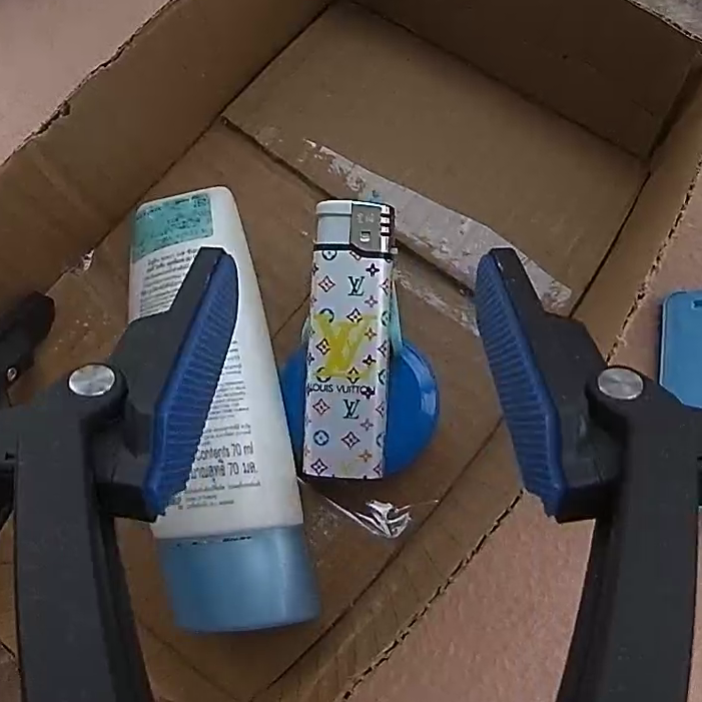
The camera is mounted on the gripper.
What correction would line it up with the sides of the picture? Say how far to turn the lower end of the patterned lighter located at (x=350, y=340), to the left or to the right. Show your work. Ends: lower (x=340, y=478); upper (x=359, y=201)
Result: Turn it right by 4 degrees.
